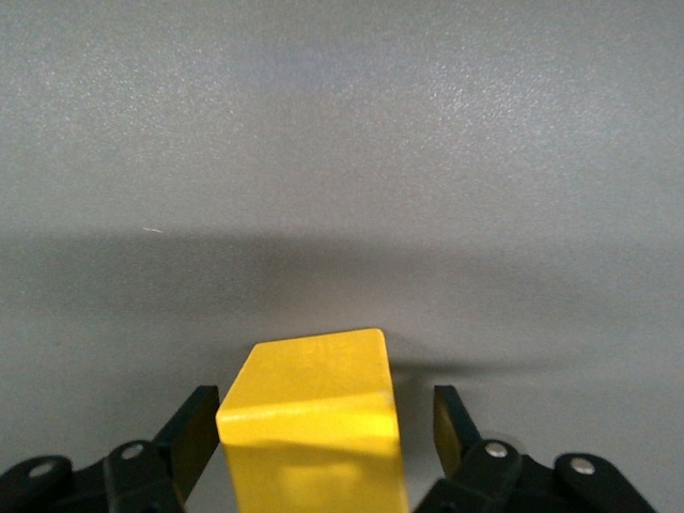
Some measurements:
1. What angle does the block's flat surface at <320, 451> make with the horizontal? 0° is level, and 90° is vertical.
1 deg
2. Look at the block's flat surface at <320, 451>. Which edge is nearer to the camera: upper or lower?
Upper
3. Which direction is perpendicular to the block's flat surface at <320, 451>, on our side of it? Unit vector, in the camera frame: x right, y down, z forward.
x=0.01, y=0.18, z=-0.98
